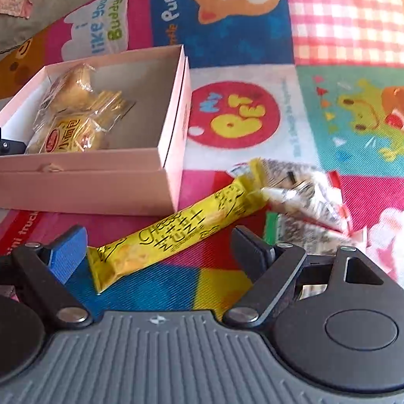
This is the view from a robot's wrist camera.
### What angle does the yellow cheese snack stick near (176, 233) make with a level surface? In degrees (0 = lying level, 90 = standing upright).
1 degree

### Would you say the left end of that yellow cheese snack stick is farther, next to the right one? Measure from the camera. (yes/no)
no

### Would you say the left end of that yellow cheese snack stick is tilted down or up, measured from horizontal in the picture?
down

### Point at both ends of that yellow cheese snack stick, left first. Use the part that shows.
(88, 275) and (262, 185)

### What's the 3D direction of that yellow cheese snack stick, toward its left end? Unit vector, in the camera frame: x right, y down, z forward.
(-0.84, 0.44, -0.31)

